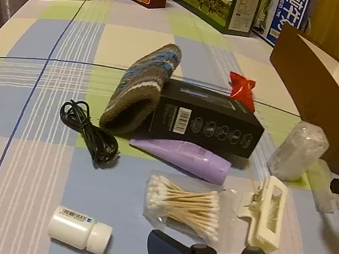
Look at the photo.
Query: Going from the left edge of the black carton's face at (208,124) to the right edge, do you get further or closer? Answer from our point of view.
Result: Further.
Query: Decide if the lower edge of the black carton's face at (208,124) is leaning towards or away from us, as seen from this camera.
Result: Away.
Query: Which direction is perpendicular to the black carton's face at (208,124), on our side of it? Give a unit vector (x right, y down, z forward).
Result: [0.09, 0.41, -0.91]
